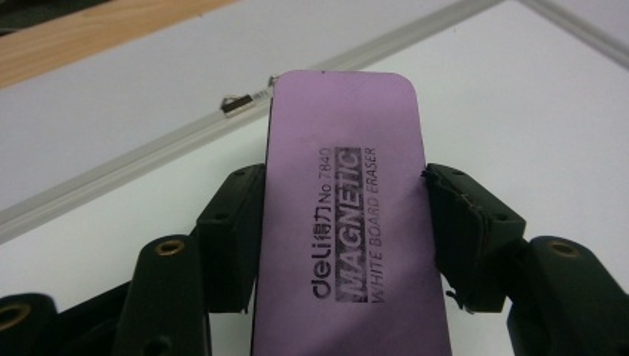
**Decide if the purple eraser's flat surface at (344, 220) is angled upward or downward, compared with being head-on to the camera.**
up

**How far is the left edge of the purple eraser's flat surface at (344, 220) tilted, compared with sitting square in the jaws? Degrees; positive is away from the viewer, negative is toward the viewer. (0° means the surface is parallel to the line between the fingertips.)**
-2

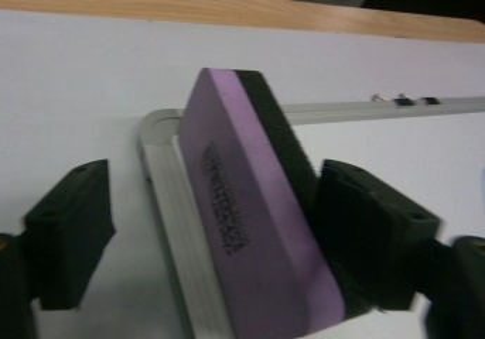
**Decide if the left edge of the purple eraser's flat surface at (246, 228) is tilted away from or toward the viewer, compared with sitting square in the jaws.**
away

